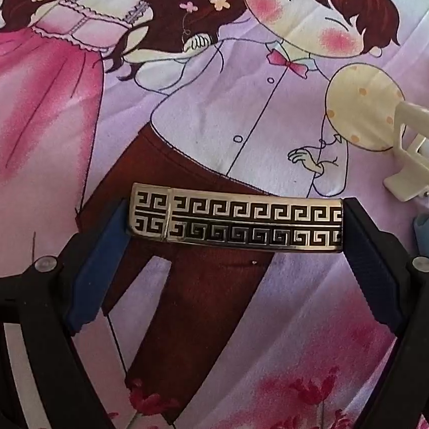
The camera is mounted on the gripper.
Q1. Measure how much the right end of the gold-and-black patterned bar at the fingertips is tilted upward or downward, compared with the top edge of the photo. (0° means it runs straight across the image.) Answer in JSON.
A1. {"direction": "down", "degrees": 6}

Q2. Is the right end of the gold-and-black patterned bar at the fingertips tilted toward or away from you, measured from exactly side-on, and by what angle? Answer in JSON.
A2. {"direction": "toward", "degrees": 2}

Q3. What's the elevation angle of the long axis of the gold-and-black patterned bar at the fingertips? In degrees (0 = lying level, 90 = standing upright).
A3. 14 degrees

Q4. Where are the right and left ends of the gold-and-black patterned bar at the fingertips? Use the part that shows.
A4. (343, 228) and (129, 207)

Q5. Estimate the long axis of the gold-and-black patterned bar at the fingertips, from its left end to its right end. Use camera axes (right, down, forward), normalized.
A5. [0.99, 0.11, -0.10]

